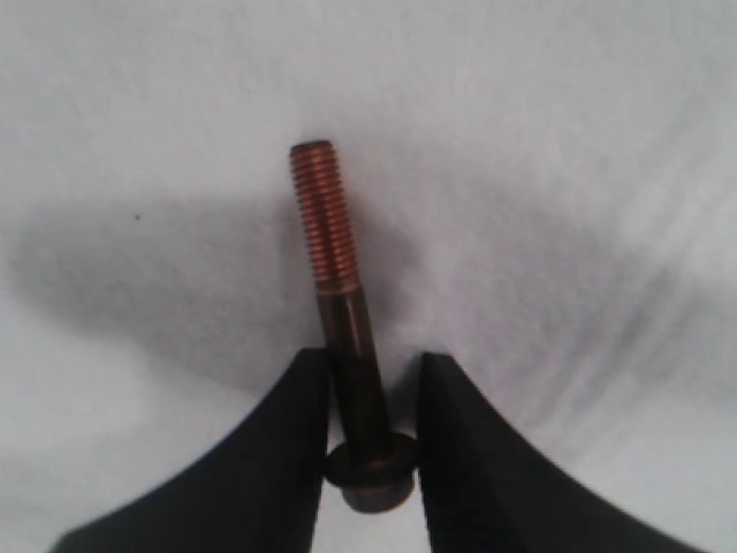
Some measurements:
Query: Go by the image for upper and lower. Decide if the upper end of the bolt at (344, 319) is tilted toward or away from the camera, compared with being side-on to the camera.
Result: toward
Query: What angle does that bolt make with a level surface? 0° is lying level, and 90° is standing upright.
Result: 4 deg
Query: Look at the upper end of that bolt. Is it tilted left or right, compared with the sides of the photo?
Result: left
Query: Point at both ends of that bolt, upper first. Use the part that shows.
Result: (311, 142) and (381, 511)
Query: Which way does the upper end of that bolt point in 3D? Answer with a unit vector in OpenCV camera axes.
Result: x=-0.17, y=-0.96, z=-0.20
